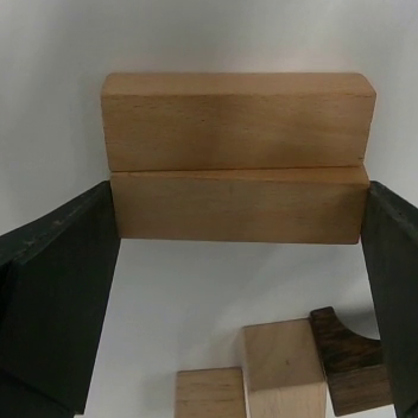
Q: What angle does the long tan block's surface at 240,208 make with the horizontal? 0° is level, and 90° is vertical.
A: 5°.
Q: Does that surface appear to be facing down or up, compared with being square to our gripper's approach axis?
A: Up.
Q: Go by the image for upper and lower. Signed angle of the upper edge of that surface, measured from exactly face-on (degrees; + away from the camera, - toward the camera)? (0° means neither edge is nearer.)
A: -40
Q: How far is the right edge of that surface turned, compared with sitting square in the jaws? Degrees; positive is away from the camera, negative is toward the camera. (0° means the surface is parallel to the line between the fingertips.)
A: 2
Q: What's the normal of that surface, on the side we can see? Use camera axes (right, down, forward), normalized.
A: [-0.06, 0.64, -0.77]
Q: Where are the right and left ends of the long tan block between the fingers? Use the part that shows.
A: 369,204 and 111,212
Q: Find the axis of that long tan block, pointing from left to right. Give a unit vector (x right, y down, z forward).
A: [1.00, -0.02, -0.09]
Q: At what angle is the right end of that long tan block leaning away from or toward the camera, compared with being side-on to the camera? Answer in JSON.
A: {"direction": "toward", "degrees": 1}
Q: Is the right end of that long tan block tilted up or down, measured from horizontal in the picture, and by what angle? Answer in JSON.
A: {"direction": "up", "degrees": 2}
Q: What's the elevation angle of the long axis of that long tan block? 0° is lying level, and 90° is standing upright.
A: 5°.
